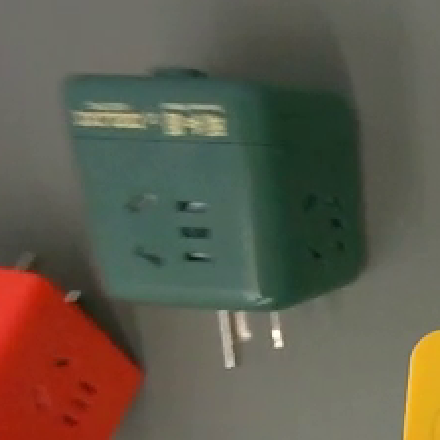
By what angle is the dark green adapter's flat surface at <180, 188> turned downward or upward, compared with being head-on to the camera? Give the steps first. Normal (right, down, forward): x=-0.55, y=0.11, z=-0.83
Result: 6 degrees downward
